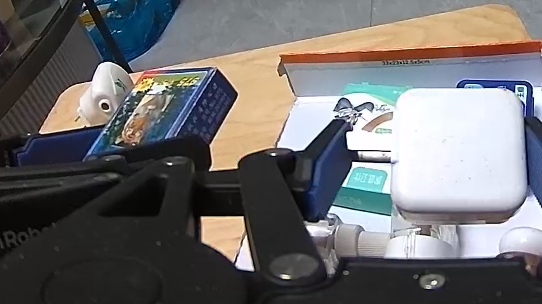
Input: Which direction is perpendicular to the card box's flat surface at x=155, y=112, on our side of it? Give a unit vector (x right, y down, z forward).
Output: x=-0.51, y=-0.58, z=-0.63
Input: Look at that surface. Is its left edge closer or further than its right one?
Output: further
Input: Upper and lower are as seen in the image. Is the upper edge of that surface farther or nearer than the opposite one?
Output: farther
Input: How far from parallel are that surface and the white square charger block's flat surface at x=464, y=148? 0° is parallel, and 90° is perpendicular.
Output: 17°
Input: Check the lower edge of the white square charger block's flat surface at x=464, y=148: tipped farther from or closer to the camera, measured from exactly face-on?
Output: closer to the camera
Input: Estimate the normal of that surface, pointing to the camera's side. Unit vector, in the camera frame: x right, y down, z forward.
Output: x=-0.33, y=-0.46, z=-0.82
